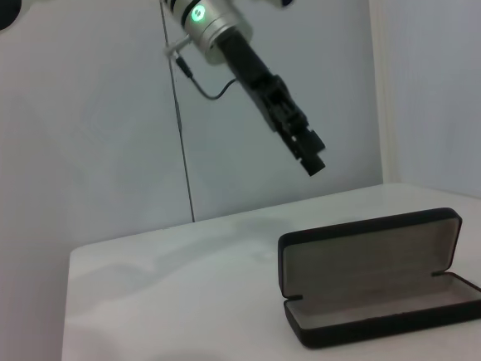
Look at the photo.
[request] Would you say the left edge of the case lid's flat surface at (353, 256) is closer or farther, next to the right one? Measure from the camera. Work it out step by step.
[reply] Normal (right, down, forward): [0.17, 0.52, -0.84]
Result: Closer.
